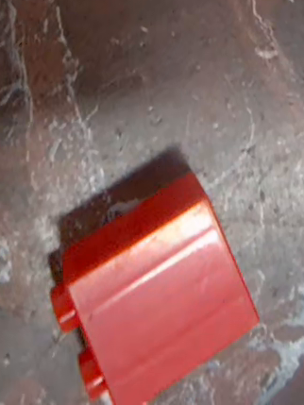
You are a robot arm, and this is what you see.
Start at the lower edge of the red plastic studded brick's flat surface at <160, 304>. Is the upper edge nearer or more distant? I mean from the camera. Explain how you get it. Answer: Normal (right, down, forward): [0.18, 0.37, -0.91]
Result: nearer
